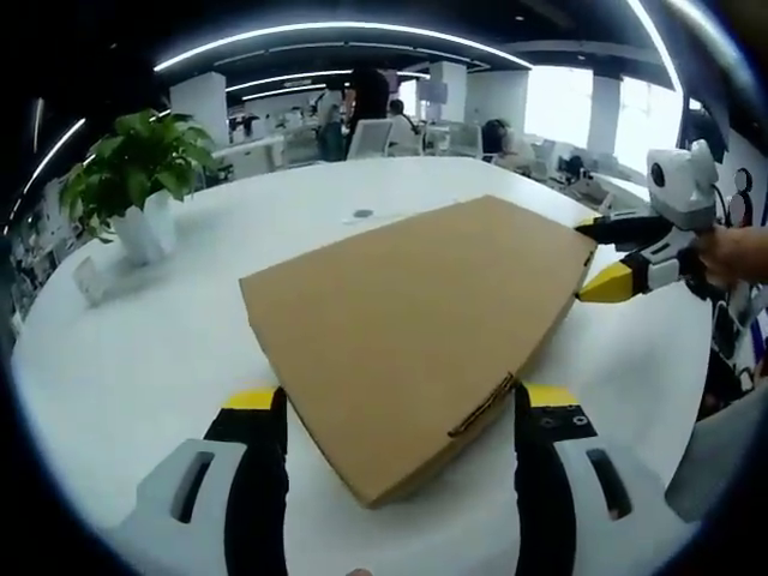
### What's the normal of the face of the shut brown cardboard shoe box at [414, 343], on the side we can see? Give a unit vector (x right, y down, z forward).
x=-0.01, y=-0.77, z=-0.64

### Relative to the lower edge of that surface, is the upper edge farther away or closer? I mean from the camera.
Farther away.

